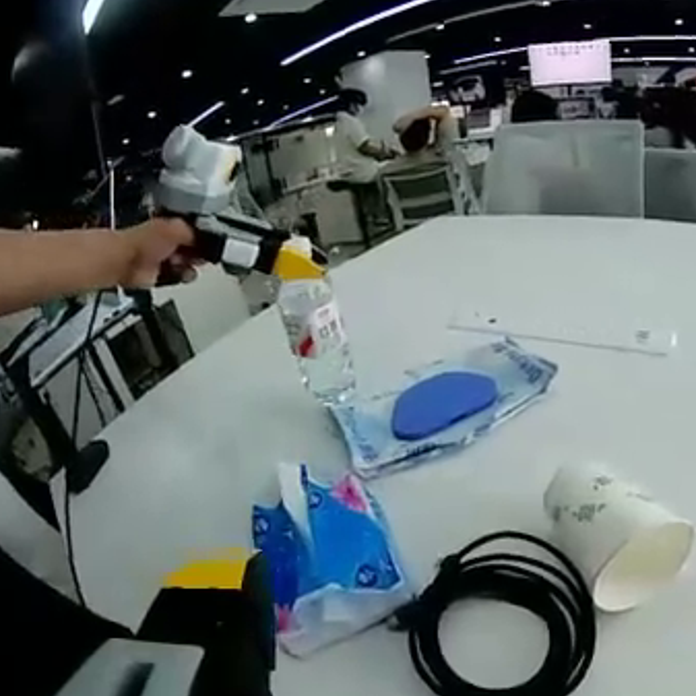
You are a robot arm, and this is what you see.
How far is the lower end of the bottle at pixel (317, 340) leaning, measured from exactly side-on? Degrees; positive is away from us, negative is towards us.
24

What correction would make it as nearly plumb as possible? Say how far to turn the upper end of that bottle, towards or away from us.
0 degrees

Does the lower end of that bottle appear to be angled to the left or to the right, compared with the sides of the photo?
right

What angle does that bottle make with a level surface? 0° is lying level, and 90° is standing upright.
90 degrees

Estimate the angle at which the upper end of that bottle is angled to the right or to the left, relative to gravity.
0 degrees

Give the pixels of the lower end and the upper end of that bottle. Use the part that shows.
(340, 402) and (296, 276)

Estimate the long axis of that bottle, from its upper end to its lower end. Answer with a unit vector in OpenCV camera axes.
(0.29, 0.85, 0.43)

